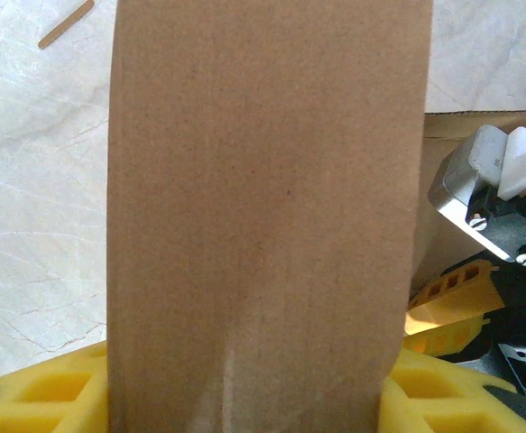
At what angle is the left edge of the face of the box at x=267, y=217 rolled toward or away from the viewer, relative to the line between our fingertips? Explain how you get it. Normal (right, down, forward): (0.04, 0.10, -0.99)
Line between the fingertips: (1.00, -0.01, 0.09)
Result: 3 degrees away
